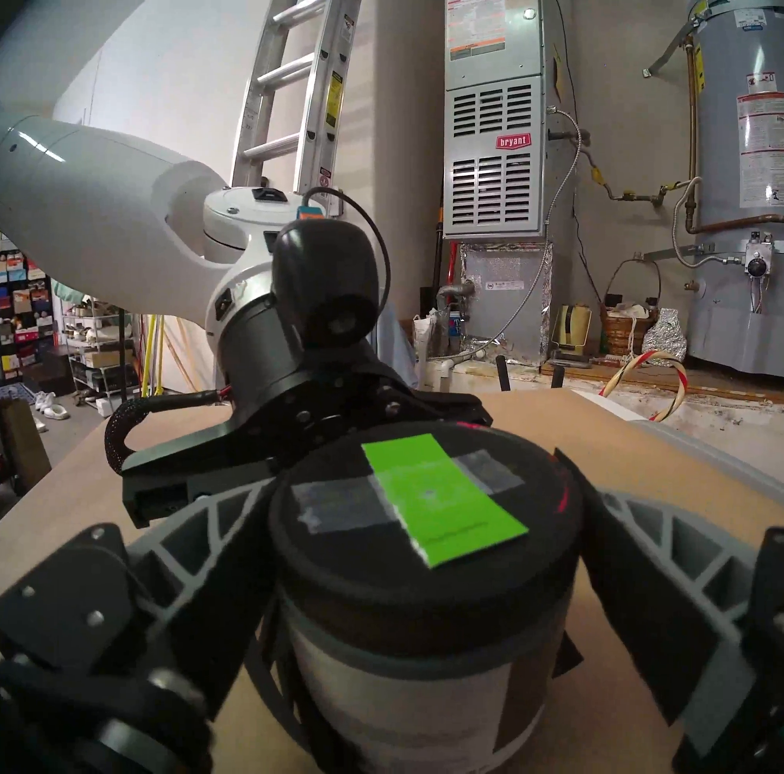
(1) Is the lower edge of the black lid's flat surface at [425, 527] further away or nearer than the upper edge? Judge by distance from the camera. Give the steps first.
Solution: Normal (right, down, forward): [-0.04, -0.90, -0.43]
Result: Nearer
